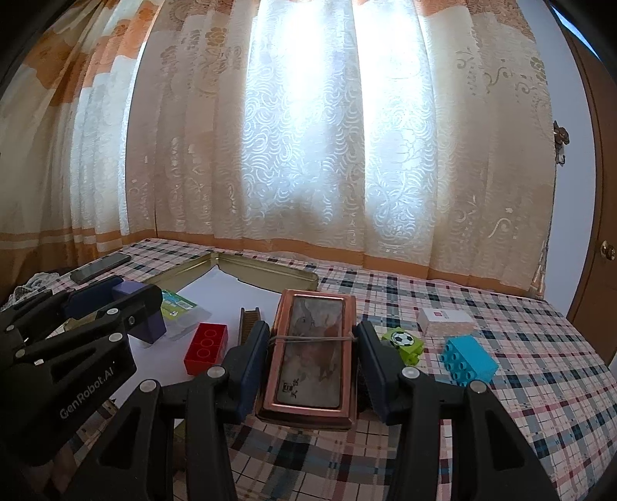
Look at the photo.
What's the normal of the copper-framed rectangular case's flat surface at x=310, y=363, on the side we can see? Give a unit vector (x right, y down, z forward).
x=0.01, y=-0.79, z=-0.62
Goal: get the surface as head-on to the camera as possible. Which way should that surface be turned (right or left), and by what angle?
Turn it 1 degree left
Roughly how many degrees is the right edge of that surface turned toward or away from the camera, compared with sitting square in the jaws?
1 degree away from the camera
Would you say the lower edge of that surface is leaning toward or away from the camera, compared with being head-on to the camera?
Toward the camera
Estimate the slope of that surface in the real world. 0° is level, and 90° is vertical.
20 degrees
